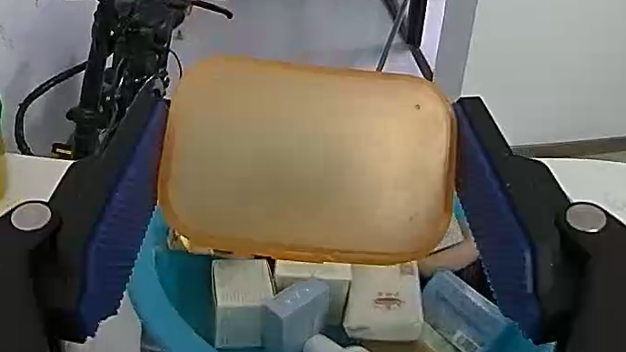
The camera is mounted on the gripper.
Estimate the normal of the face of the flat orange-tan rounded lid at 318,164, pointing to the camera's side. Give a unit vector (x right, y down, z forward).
x=0.08, y=-0.11, z=-0.99

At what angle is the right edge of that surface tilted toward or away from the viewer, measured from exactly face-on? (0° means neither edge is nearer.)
5° away from the viewer

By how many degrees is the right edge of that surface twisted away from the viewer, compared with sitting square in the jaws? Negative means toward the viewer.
3

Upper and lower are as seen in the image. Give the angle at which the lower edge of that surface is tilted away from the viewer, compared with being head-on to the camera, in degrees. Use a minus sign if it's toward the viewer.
-7

